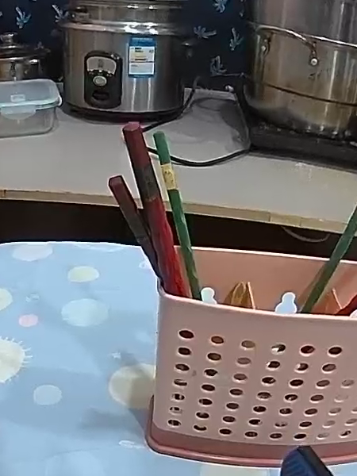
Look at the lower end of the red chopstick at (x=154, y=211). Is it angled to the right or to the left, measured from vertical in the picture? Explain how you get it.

Ends: lower (x=178, y=299); upper (x=128, y=123)
Result: Right

